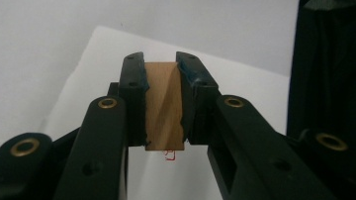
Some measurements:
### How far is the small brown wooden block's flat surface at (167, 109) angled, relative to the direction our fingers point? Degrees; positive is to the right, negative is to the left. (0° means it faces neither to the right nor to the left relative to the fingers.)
2

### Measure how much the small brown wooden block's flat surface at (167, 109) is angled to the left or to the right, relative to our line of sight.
6° to the right

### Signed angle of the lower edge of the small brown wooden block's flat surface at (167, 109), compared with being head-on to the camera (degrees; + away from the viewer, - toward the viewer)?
-9

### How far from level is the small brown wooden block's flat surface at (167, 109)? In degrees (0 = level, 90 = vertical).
2°

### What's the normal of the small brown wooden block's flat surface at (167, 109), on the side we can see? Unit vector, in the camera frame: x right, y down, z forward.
(0.16, -0.20, -0.97)

